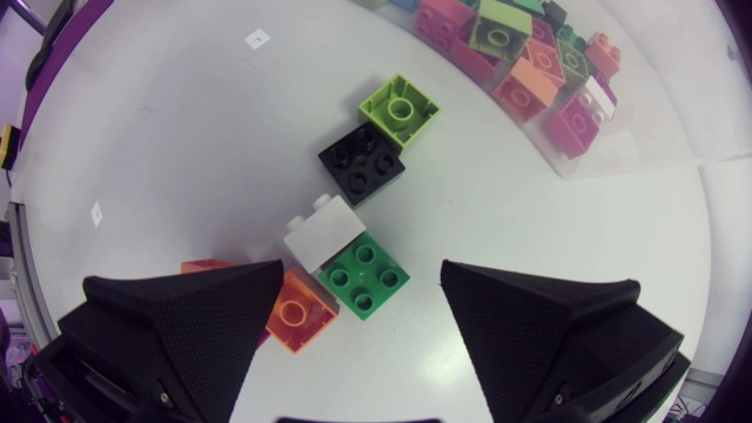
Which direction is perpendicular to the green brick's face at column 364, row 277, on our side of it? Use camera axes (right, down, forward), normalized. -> [0.04, -0.10, -0.99]
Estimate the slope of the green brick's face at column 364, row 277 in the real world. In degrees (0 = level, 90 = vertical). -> 1°
